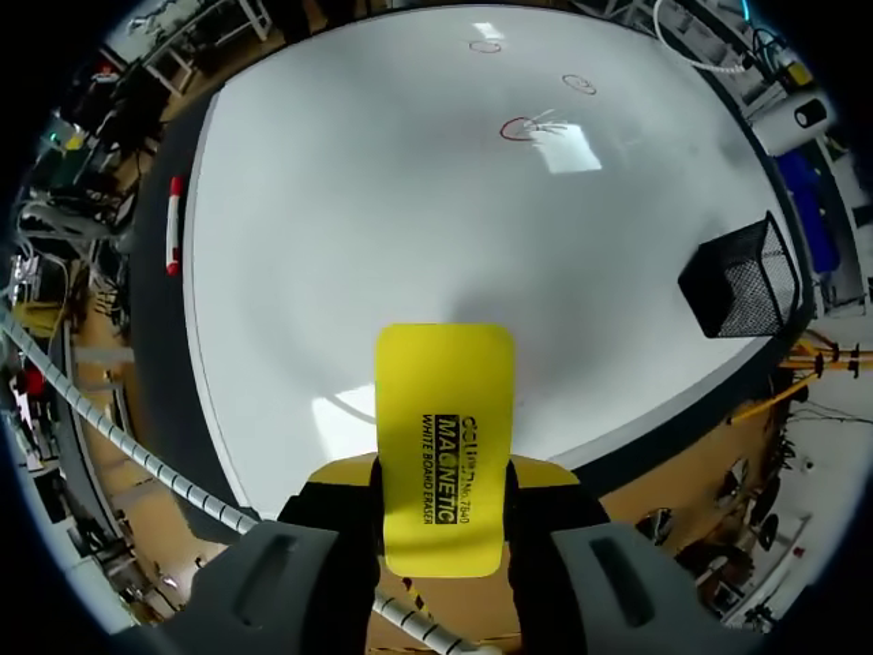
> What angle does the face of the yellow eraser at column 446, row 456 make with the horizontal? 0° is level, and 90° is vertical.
6 deg
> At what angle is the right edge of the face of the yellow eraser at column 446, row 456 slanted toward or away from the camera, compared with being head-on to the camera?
Away by 2 deg
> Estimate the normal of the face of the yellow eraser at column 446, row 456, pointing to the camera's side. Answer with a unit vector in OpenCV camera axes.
[0.00, -0.14, -0.99]
